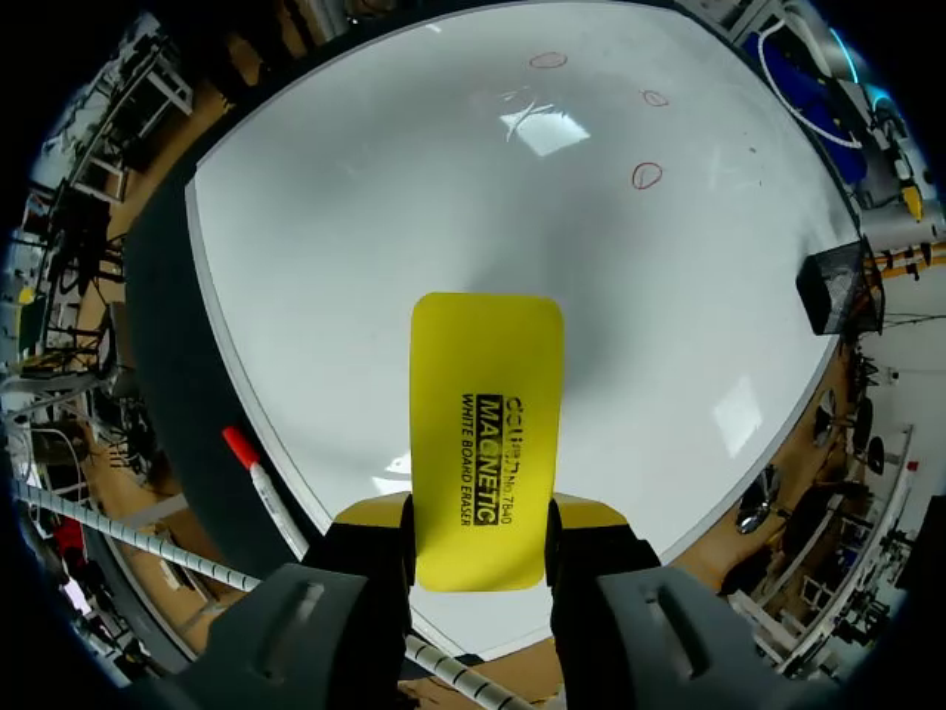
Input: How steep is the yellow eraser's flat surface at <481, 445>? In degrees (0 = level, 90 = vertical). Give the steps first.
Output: Normal (right, down, forward): (0.07, -0.07, -0.99)
Up: (-0.02, -0.03, -1.00)
Result: 6°.
